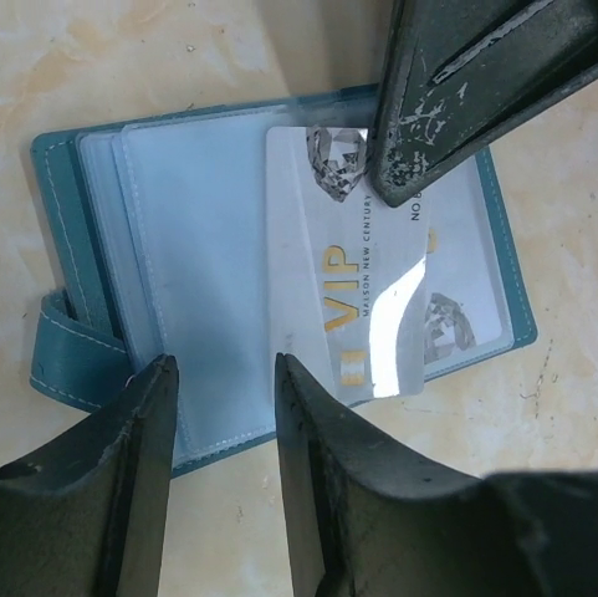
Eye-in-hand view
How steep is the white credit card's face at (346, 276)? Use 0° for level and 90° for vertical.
2 deg

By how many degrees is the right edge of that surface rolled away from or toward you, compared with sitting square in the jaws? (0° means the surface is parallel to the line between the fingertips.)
18 deg away from me

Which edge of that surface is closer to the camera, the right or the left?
The left edge

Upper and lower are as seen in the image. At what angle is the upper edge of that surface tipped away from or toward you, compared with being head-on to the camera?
0 deg

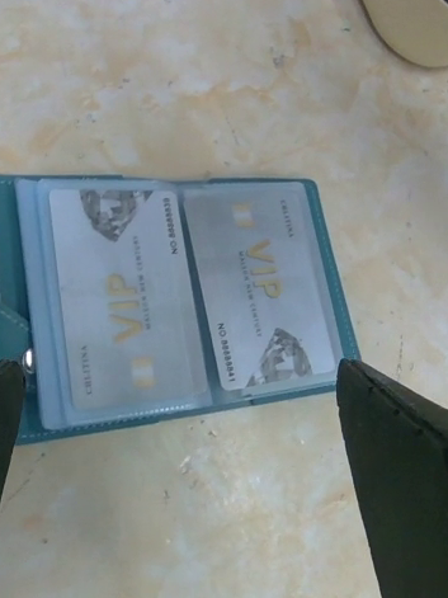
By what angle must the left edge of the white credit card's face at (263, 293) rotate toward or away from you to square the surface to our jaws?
Turn it 16 deg away from me

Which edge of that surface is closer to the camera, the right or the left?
The left edge

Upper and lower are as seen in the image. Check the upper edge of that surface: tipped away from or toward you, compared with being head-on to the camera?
Away from me

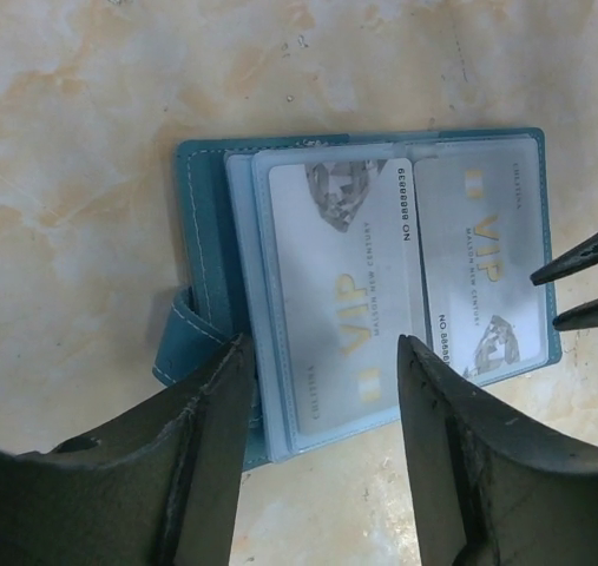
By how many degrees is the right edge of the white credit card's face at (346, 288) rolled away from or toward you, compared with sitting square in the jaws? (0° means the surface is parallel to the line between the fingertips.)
30 deg away from me

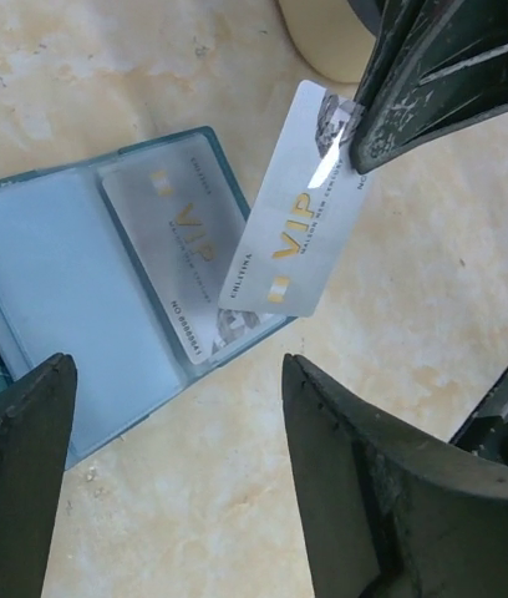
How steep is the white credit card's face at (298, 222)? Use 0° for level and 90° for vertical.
38 deg

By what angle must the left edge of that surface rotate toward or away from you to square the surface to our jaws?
Turn it 24 deg away from me

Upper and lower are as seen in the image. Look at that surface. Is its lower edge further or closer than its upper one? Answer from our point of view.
Further

